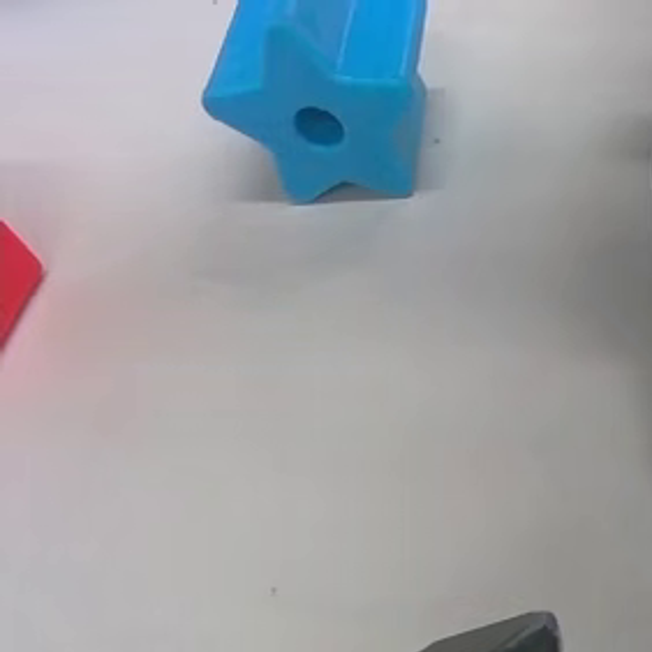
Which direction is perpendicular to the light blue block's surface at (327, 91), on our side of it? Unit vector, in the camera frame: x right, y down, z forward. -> x=-0.23, y=0.72, z=-0.65
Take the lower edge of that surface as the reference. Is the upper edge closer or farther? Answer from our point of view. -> closer
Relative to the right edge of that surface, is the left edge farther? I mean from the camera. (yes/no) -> yes
